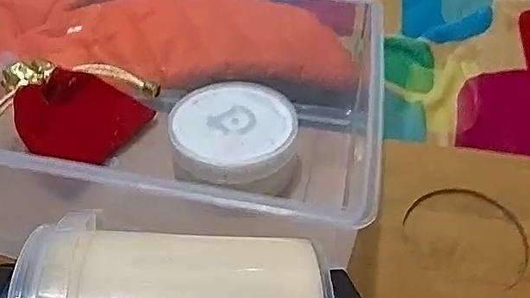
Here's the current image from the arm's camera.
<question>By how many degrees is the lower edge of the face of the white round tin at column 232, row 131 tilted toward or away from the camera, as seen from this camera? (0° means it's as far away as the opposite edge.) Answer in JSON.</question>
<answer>{"direction": "toward", "degrees": 49}</answer>
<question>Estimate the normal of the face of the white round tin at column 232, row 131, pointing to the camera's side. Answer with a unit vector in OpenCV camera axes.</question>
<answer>[-0.02, -0.73, -0.68]</answer>
